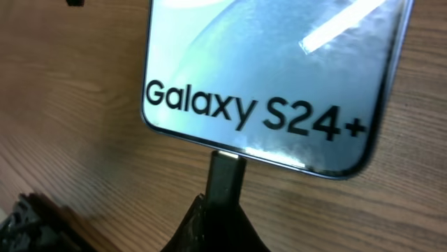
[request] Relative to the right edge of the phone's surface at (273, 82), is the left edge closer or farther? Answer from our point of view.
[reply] farther
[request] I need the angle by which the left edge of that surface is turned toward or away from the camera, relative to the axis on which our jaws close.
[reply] away by 24°
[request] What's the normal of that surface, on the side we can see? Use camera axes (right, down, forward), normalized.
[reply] [-0.41, 0.05, -0.91]
